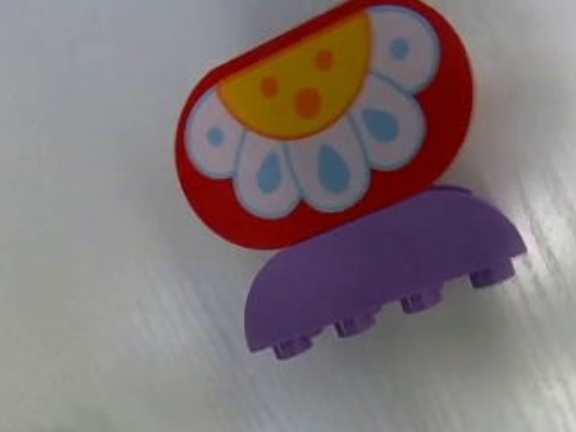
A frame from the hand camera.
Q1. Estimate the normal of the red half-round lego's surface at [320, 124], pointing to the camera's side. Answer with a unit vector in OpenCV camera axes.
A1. x=-0.21, y=0.07, z=-0.98

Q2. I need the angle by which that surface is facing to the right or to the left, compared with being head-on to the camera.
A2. 10 deg left.

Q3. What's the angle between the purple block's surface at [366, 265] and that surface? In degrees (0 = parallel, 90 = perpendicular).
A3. 1 deg.

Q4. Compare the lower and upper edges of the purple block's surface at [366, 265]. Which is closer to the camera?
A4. Upper.

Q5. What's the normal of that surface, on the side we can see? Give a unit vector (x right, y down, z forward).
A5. x=-0.20, y=0.08, z=-0.98

